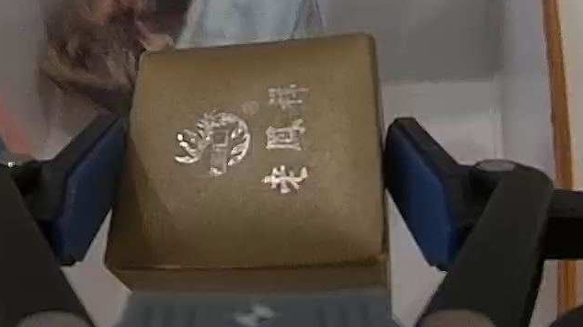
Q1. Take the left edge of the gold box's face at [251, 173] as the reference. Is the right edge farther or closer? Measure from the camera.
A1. Closer

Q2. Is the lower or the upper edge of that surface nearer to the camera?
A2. Lower

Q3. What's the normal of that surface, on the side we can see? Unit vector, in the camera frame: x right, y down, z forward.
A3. [-0.09, -0.35, -0.93]

